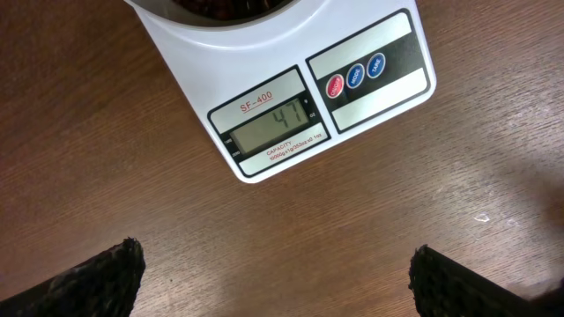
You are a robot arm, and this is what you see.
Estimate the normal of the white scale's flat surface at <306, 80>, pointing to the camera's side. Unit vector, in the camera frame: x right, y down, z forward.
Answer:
[0.03, 0.36, -0.93]
